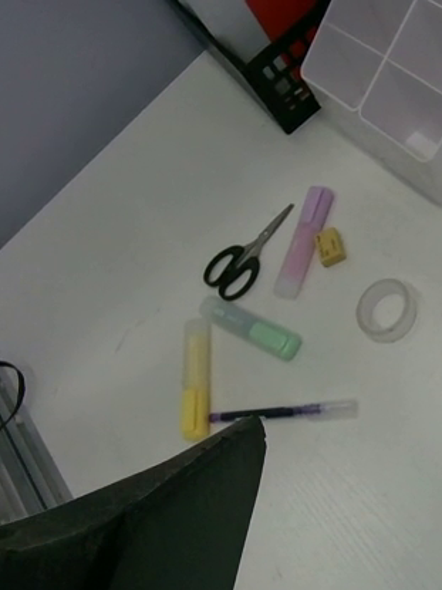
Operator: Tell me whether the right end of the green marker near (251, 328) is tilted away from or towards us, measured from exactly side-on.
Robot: Towards.
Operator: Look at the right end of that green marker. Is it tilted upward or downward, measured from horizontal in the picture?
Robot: Down.
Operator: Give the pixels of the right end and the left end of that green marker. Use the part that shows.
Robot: (298, 350) and (201, 304)
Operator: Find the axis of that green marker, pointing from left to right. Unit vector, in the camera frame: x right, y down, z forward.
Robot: x=0.61, y=0.28, z=-0.74
